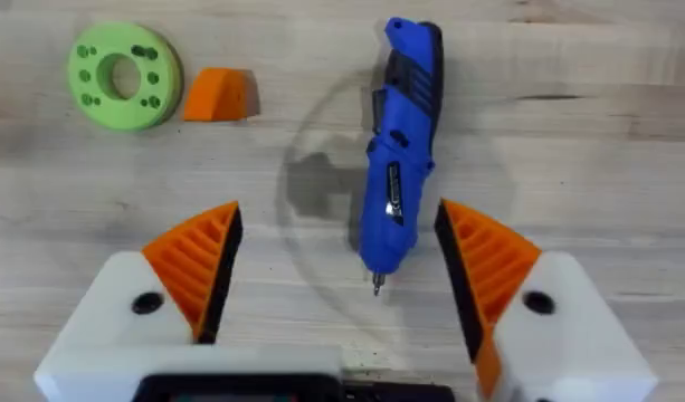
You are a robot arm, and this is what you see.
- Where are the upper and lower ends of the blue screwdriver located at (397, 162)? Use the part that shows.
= (421, 20) and (374, 295)
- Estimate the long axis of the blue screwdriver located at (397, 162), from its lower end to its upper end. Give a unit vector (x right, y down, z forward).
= x=0.15, y=-0.98, z=-0.17
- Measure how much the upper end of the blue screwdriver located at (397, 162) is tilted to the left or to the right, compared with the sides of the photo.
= 10 degrees right
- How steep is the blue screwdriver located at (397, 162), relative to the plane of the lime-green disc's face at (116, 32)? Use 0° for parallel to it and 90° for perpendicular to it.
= 3 degrees
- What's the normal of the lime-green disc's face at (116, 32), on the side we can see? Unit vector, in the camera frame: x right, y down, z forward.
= x=-0.03, y=0.21, z=-0.98
